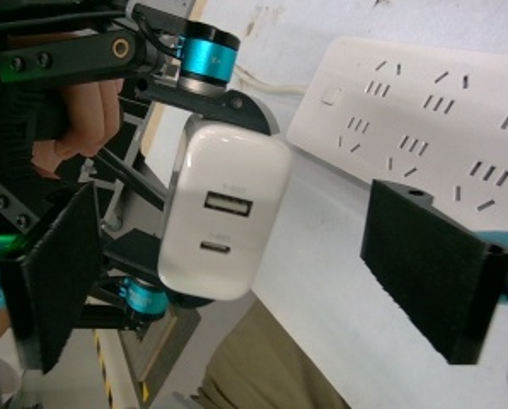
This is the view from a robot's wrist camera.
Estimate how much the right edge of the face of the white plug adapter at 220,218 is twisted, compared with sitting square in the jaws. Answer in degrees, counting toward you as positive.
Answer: 3
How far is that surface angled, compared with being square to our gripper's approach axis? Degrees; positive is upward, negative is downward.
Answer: -1
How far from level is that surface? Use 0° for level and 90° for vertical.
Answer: 62°
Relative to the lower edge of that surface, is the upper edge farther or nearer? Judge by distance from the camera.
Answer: nearer
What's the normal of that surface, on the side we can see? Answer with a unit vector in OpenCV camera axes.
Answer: x=0.10, y=0.32, z=-0.94
